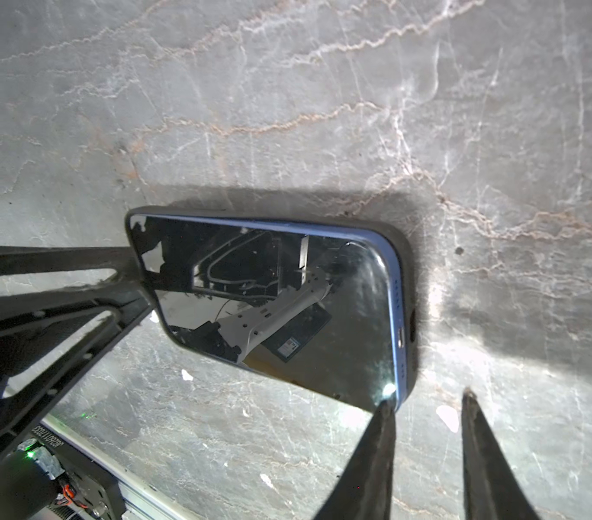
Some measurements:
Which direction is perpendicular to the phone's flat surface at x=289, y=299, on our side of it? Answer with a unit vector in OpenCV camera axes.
(-0.68, 0.32, -0.66)
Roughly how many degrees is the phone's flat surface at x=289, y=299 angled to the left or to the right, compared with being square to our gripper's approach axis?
Left by 21°.
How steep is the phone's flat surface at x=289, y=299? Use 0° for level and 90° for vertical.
2°.
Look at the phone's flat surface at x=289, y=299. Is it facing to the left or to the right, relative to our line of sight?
Left.
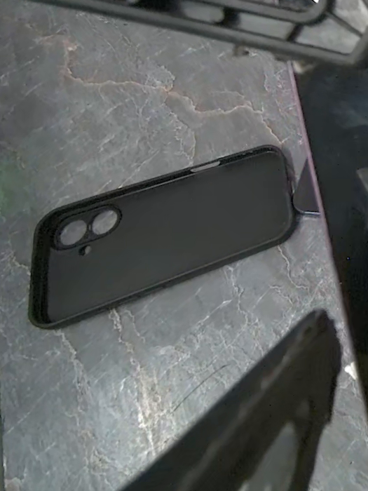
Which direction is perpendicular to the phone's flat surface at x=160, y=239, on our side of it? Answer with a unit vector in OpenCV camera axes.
(-0.41, -0.36, -0.84)
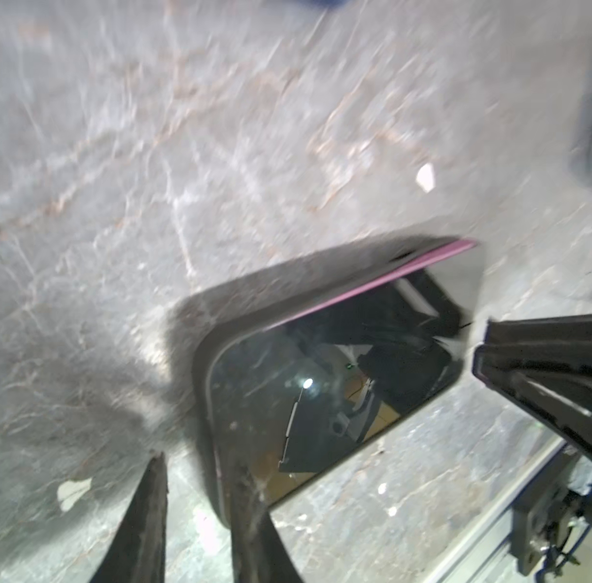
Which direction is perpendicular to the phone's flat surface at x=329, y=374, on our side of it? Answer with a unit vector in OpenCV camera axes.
(0.68, 0.21, -0.70)
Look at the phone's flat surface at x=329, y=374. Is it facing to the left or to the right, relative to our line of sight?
Right.
